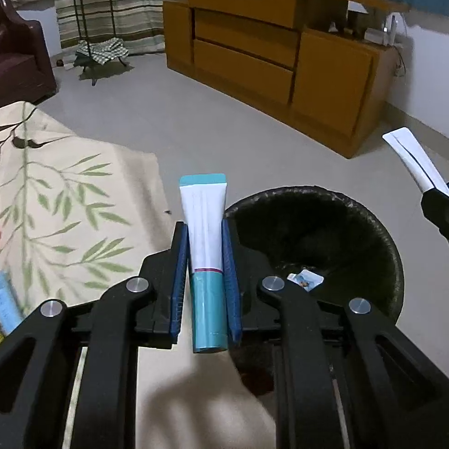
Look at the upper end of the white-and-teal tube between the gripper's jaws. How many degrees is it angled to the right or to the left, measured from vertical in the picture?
2 degrees left
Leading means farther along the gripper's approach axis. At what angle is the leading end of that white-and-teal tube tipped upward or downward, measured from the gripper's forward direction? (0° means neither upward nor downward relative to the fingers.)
26 degrees up
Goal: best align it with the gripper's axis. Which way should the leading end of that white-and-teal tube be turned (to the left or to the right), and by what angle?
turn it 1 degree right
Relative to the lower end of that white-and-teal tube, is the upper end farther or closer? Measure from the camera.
farther
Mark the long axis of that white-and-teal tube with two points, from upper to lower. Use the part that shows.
(x=203, y=174) and (x=210, y=352)
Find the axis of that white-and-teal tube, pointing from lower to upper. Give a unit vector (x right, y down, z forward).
x=-0.08, y=-0.81, z=0.58
